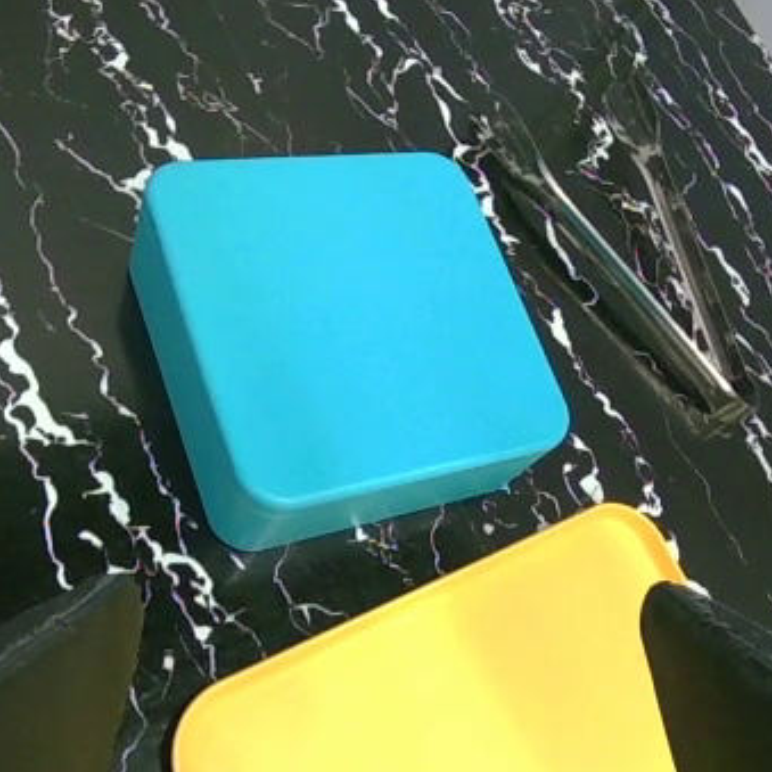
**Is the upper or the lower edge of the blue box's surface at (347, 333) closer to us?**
the lower edge

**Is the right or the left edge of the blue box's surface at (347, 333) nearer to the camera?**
the left edge

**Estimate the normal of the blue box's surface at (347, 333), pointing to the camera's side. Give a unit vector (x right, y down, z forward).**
(0.35, -0.45, -0.82)

